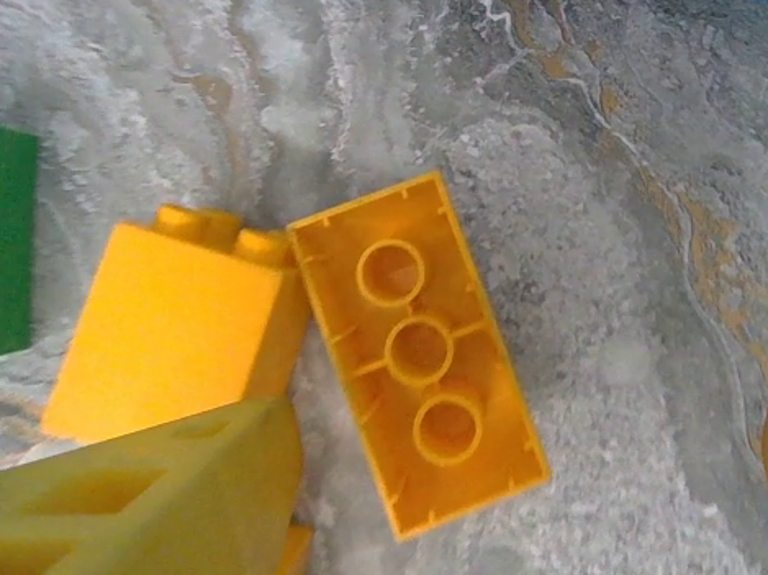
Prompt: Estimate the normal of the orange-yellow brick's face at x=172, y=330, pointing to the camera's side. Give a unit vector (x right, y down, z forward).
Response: (-0.16, 0.05, -0.99)

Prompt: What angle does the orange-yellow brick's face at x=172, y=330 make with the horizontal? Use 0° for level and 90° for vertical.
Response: 2 degrees

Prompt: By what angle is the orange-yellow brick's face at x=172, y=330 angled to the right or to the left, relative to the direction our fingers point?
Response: Right by 5 degrees

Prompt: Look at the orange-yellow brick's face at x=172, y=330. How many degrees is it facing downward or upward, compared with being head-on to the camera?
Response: Down by 6 degrees

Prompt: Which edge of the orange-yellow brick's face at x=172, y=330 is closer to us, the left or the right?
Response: Right

